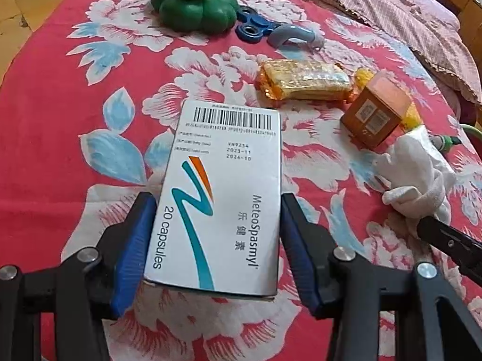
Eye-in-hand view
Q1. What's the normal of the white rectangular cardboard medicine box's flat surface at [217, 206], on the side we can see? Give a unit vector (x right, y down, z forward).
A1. x=0.11, y=-0.44, z=-0.89

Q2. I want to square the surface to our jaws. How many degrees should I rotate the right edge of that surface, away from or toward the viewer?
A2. Turn it 2° toward the viewer.

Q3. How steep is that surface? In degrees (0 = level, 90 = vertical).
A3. 13°.

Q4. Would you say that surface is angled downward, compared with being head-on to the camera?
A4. No.

